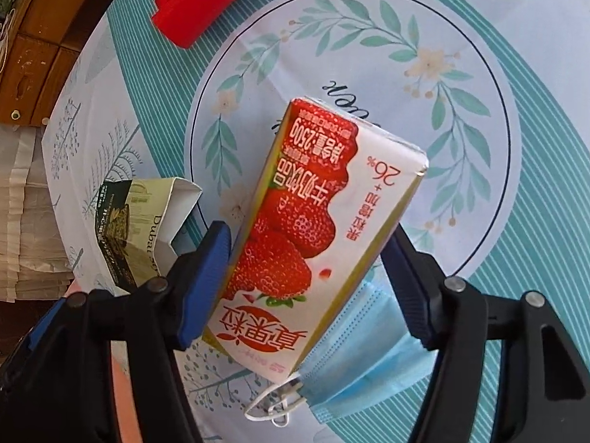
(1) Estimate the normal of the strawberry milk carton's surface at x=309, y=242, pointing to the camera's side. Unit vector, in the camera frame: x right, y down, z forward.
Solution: x=-0.24, y=0.29, z=-0.93
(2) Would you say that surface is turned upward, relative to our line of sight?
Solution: no
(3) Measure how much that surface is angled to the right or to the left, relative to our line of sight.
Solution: left by 12°
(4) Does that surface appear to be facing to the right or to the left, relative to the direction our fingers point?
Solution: left
